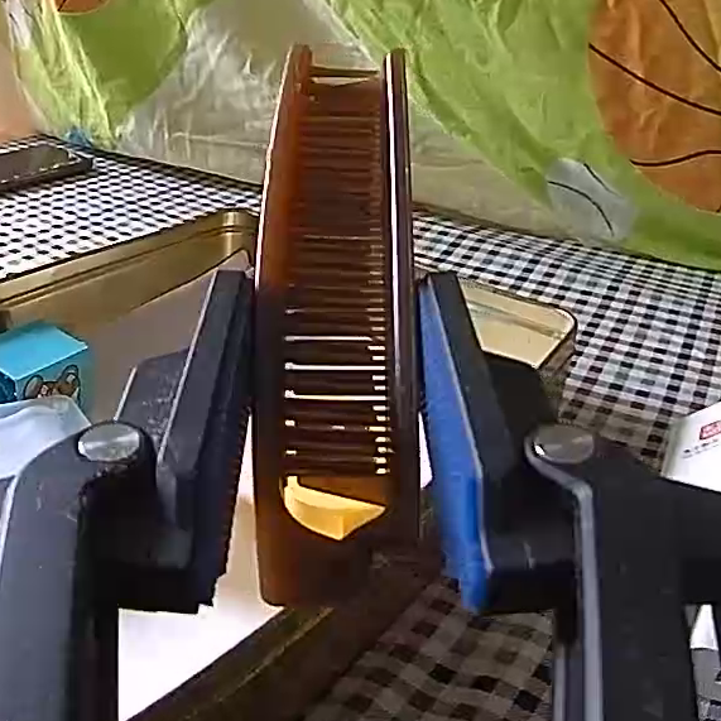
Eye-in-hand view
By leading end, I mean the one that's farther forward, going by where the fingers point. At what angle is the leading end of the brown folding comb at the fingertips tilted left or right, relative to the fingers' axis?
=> 1° right
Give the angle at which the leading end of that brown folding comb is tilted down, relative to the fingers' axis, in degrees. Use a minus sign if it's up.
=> -36
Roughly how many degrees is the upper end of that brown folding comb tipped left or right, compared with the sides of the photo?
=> 1° right
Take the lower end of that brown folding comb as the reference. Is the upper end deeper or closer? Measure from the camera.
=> Deeper
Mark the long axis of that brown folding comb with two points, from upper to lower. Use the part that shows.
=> x=338, y=48 and x=333, y=607
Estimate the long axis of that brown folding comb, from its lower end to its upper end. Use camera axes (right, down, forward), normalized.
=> x=-0.01, y=-0.94, z=0.33
